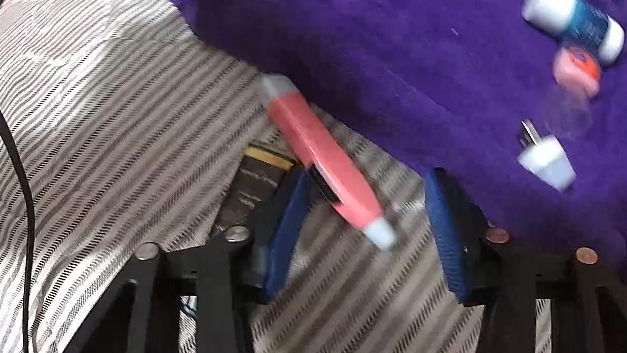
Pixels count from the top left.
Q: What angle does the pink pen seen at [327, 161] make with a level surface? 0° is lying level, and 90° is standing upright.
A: 2 degrees
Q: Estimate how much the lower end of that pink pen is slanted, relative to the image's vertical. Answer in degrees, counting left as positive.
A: -36
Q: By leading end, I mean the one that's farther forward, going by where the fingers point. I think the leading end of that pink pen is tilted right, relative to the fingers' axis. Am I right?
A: No
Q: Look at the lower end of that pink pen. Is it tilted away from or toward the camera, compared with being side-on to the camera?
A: Toward
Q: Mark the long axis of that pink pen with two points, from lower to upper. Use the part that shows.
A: [392, 245] and [267, 73]
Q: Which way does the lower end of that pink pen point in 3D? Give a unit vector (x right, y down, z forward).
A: [0.55, 0.80, -0.26]
